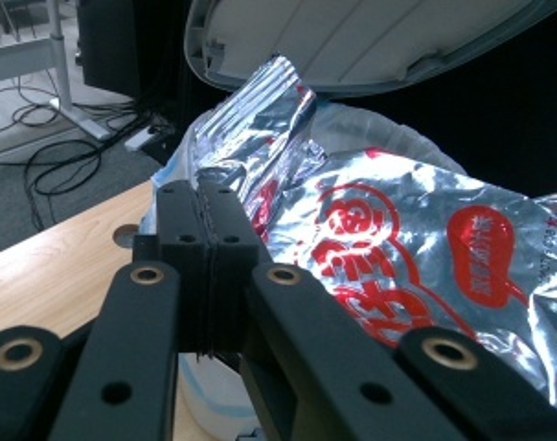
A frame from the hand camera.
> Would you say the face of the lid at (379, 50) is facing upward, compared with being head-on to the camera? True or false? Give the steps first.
Normal (right, down, forward): x=-0.04, y=0.99, z=-0.14
Result: False
